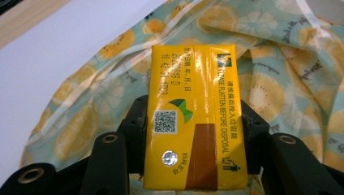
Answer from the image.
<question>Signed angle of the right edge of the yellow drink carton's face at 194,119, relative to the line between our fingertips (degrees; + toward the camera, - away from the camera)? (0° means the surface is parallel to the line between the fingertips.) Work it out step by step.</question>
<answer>Normal (right, down, forward): (-0.04, -0.35, -0.94)
Line between the fingertips: (1.00, 0.01, 0.00)
Result: 2</answer>
